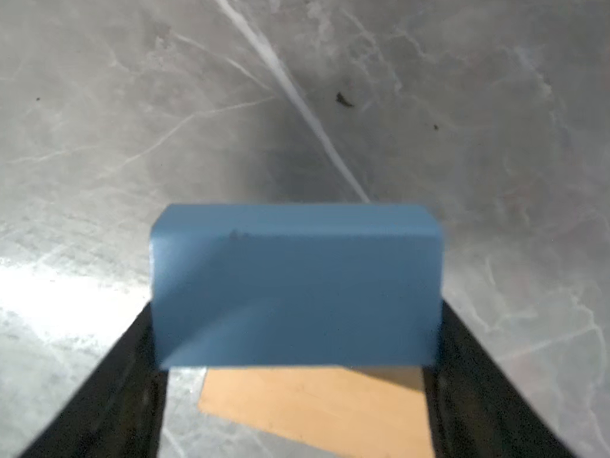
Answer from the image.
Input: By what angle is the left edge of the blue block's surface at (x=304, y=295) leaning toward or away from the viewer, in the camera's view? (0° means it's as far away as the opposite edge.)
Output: 6° toward the viewer
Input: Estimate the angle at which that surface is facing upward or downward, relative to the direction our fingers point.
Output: 20° upward
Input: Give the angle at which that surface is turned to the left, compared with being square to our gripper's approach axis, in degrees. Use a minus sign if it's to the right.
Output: -2
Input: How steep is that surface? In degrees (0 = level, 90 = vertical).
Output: 3°
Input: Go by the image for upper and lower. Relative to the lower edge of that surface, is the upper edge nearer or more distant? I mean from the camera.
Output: nearer
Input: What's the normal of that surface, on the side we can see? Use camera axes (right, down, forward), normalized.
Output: (0.09, 0.39, -0.92)
